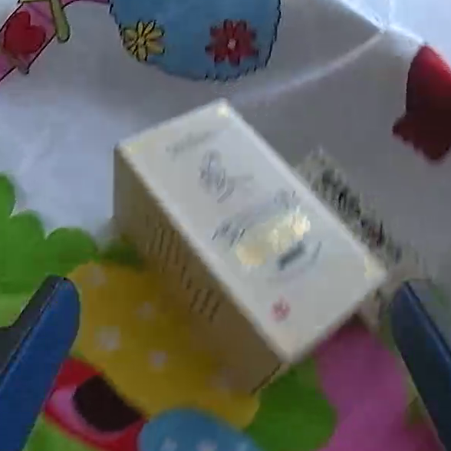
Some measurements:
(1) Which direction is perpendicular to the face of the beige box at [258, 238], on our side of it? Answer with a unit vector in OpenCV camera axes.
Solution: x=0.17, y=-0.51, z=-0.85
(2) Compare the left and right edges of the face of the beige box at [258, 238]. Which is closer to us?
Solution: the left edge
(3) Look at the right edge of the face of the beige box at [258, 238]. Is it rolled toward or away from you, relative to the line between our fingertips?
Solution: away
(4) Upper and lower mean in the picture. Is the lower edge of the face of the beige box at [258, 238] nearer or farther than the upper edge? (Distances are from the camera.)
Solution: nearer
